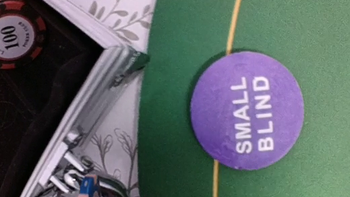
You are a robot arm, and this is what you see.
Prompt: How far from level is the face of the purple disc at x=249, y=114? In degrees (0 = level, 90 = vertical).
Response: 1°.

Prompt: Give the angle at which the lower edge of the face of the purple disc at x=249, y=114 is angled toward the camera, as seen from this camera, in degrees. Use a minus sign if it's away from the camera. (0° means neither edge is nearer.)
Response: -5

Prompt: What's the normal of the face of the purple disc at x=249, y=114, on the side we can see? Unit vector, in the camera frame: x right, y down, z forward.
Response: [-0.21, 0.02, -0.98]

